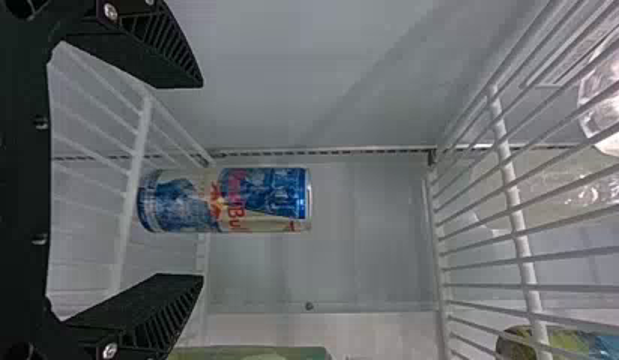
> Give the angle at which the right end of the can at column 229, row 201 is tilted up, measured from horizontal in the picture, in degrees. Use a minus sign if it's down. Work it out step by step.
Ends: right column 310, row 200; left column 137, row 203
Result: 1
